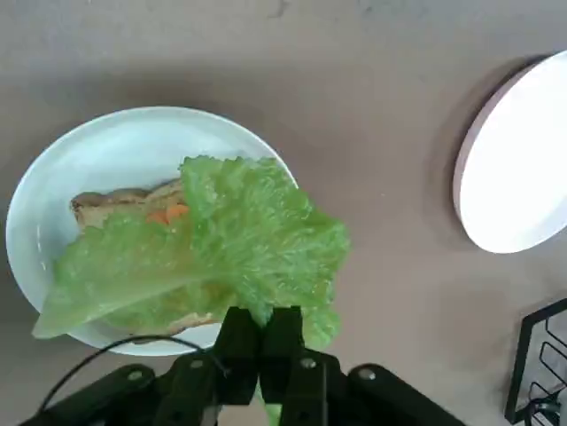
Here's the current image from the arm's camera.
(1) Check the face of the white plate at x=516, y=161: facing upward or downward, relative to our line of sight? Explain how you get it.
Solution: Normal (right, down, forward): (0.31, 0.39, -0.87)
Result: Downward
